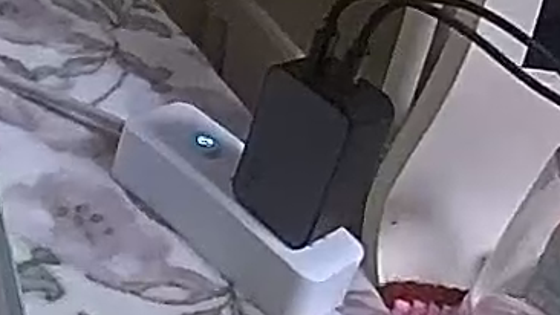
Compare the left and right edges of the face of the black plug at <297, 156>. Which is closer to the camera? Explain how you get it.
Normal (right, down, forward): (-0.56, 0.26, -0.79)
Result: right

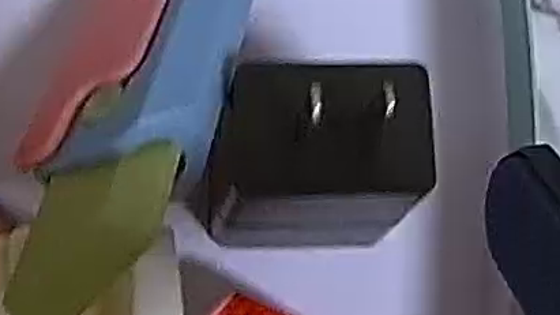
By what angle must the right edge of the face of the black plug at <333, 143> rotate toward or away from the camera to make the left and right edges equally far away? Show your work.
Normal (right, down, forward): (0.07, -0.18, -0.98)
Result: turn it 8° toward the camera

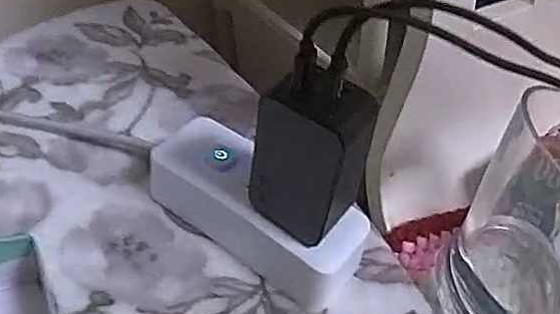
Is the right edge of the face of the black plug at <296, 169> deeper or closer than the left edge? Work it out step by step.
Normal (right, down, forward): (-0.53, 0.49, -0.69)
Result: closer

